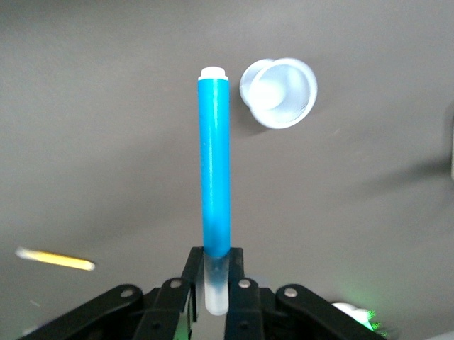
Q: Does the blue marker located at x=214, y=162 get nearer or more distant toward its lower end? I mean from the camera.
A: more distant
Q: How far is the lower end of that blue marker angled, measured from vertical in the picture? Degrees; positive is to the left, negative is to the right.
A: -1
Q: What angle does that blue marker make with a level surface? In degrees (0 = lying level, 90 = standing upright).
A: 9°
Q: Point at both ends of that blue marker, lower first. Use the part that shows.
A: x=217, y=256 and x=212, y=66
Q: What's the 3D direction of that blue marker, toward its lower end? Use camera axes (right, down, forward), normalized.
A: [0.01, 0.97, 0.24]
